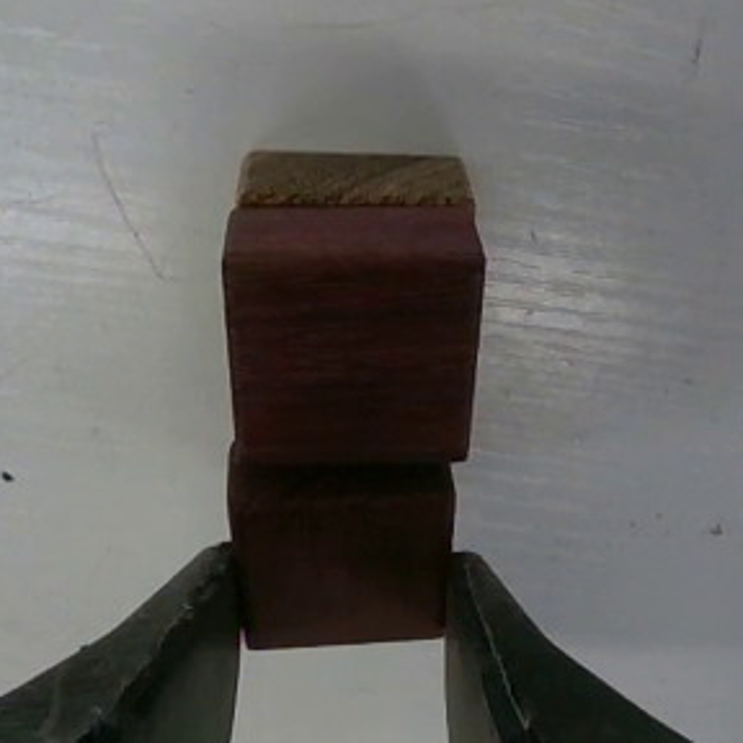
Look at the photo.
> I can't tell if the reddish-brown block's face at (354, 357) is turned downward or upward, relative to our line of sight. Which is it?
Downward.
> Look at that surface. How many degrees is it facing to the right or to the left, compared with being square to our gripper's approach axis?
2° to the right.
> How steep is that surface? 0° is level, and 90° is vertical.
3°.
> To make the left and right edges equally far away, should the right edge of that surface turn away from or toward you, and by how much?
0°.
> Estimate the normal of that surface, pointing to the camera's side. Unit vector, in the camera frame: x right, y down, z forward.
[0.02, 0.51, -0.86]
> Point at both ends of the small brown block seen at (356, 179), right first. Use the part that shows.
(473, 180) and (237, 179)
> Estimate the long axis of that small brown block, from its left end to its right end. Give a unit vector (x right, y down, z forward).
[1.00, 0.00, 0.03]
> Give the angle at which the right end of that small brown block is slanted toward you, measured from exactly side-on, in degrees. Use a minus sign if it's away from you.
-1
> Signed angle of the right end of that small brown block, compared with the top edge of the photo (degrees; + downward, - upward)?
0
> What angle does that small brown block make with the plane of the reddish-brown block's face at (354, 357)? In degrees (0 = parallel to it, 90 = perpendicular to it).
0°.
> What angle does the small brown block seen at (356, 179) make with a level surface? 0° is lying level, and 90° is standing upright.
1°.
